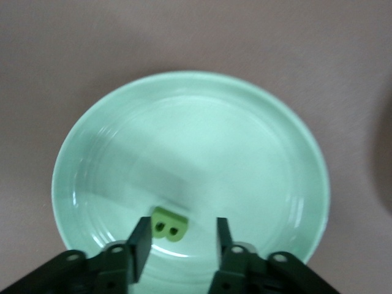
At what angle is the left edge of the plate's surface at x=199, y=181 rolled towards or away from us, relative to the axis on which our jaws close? Away by 2°.
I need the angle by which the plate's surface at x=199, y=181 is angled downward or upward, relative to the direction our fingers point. Down by 14°.
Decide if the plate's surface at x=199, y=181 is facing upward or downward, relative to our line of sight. Down.
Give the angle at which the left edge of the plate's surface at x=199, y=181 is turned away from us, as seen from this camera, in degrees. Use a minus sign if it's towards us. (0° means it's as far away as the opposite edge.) 1
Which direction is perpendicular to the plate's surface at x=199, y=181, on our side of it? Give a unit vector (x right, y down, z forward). (-0.03, 0.31, -0.95)
